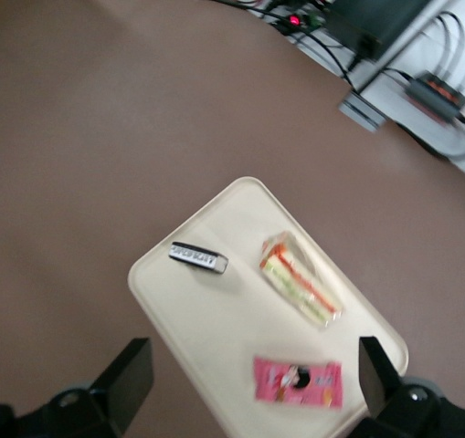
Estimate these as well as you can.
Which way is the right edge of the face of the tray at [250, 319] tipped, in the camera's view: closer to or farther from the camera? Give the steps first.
Normal (right, down, forward): x=-0.24, y=-0.25, z=-0.94
Result: Closer to the camera

